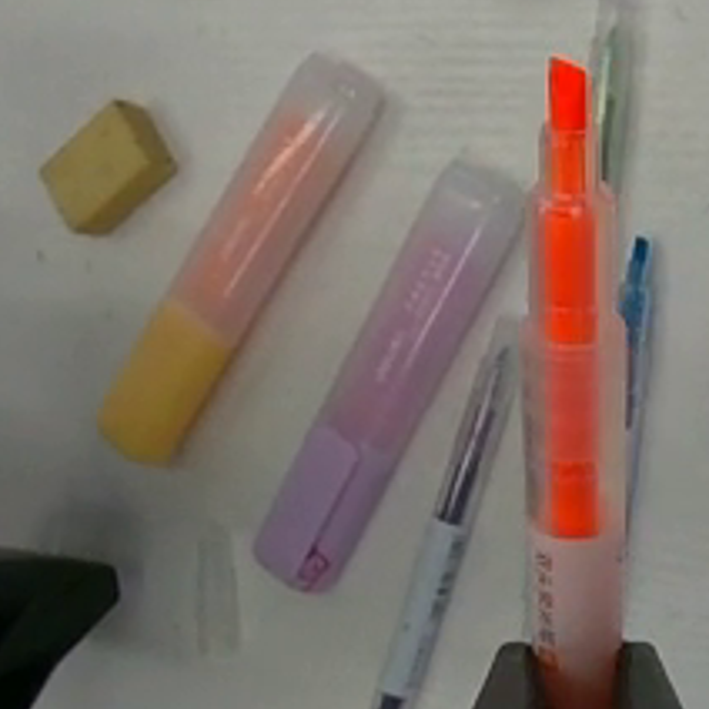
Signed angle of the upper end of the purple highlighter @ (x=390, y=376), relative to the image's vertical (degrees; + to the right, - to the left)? 28
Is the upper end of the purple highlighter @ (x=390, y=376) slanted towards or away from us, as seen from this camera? Towards.
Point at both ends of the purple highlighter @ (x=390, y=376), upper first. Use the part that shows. (x=499, y=173) and (x=282, y=580)
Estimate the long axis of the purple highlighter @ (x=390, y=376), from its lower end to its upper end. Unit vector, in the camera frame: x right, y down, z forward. [0.46, -0.87, -0.21]
